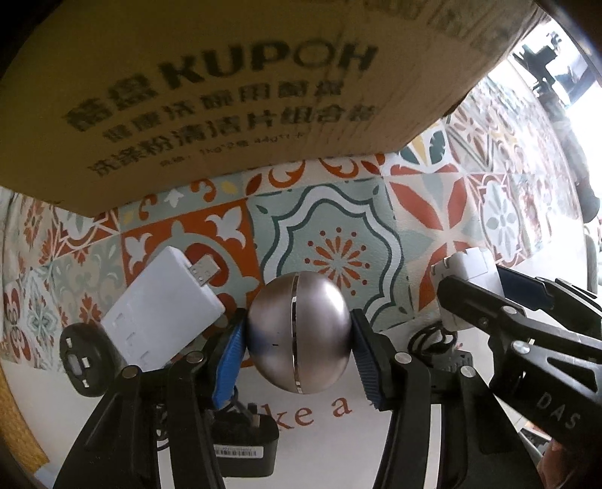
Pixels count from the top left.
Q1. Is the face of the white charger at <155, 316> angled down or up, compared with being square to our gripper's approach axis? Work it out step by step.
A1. Normal (right, down, forward): (0.12, -0.09, -0.99)
Fingers: (-0.02, -0.22, 0.98)
Result: up

